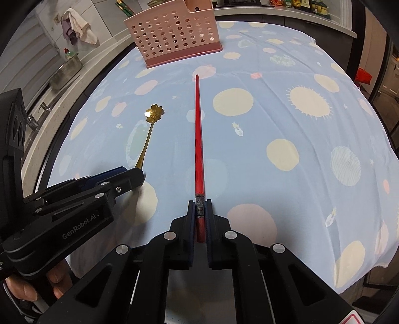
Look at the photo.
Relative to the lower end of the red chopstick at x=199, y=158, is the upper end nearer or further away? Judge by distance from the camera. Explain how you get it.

Ends: upper x=197, y=74; lower x=201, y=242
Axis, lower to upper (right, down, forward): [-0.02, -0.85, 0.53]
Result: further away

